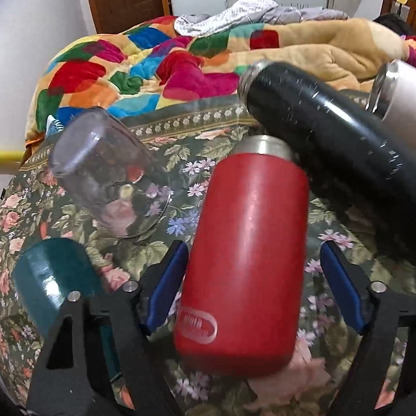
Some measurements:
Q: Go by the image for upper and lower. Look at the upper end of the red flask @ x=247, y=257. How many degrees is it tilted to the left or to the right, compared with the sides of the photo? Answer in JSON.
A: {"direction": "right", "degrees": 10}
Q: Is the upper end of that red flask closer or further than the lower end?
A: Further
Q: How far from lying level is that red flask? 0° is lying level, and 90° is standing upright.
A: 2 degrees
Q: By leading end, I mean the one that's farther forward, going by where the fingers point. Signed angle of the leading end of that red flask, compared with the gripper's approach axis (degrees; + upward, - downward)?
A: 44
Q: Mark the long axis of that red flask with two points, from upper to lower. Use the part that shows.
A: x=267, y=135 and x=226, y=375
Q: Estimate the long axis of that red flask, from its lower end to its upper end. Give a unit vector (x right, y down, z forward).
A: (0.25, -0.89, 0.38)
